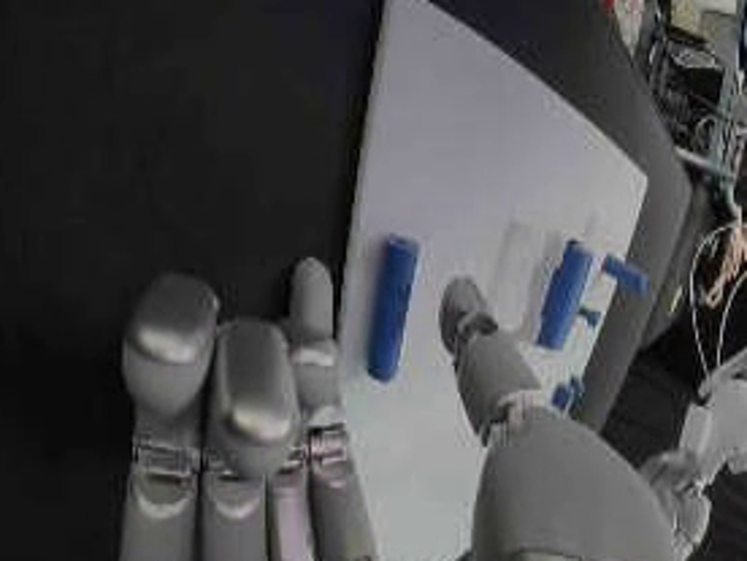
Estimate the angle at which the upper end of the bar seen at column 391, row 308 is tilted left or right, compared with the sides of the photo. 9 degrees right
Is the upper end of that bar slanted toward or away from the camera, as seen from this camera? toward
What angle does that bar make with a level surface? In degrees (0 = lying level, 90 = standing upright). 1 degree
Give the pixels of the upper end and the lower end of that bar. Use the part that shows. column 403, row 236 and column 379, row 380
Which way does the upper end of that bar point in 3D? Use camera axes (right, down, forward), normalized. (0.16, -0.93, -0.34)
